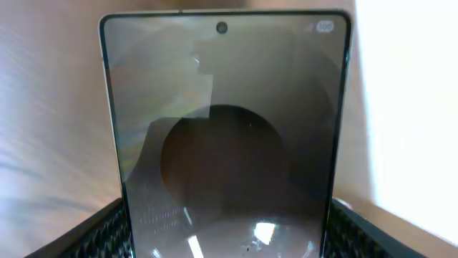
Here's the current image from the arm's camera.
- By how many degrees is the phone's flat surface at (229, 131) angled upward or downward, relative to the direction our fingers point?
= Up by 10°.
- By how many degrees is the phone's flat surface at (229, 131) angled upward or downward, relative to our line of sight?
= Down by 17°.
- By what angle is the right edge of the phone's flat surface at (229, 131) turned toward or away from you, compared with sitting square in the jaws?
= Toward by 3°.
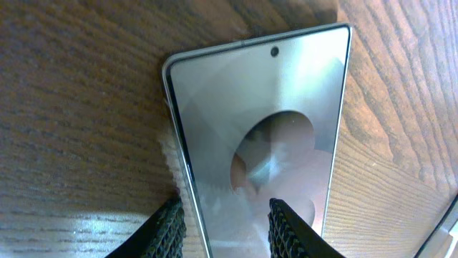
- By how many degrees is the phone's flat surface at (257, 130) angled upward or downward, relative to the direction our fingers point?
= Down by 2°.
